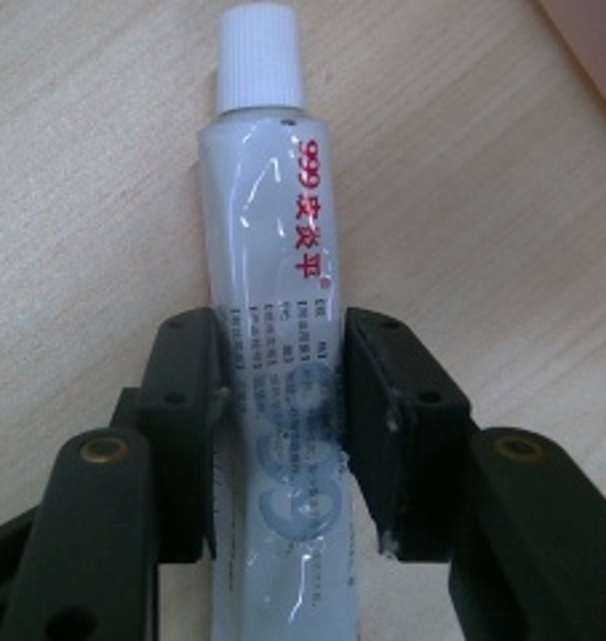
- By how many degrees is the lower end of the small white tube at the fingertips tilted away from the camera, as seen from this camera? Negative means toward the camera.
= 8
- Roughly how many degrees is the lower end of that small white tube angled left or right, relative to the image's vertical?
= 3 degrees right
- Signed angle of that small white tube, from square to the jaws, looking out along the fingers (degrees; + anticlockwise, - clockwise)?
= 3
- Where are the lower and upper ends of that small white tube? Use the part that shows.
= column 293, row 640 and column 264, row 4
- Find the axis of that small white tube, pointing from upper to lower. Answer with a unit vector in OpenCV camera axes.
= x=0.04, y=0.99, z=0.11
